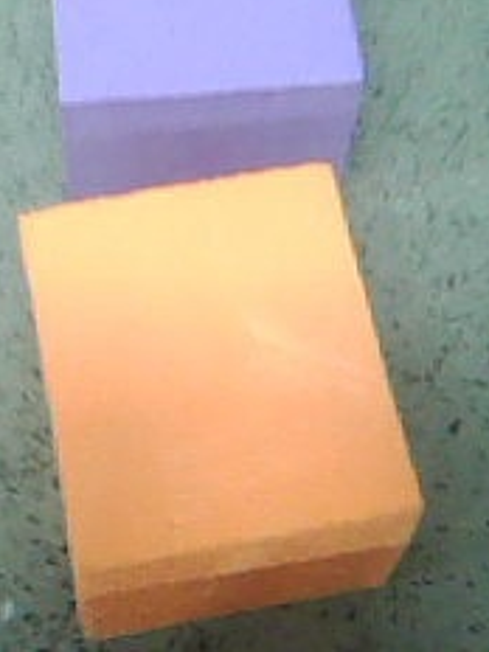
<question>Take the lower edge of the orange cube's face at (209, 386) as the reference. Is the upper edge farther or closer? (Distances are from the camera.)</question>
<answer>Farther</answer>
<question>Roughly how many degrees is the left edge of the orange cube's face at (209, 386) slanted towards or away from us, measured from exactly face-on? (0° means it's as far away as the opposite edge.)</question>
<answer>1° towards</answer>
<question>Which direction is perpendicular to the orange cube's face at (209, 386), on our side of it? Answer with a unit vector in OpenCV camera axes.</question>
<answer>[0.05, -0.34, -0.94]</answer>
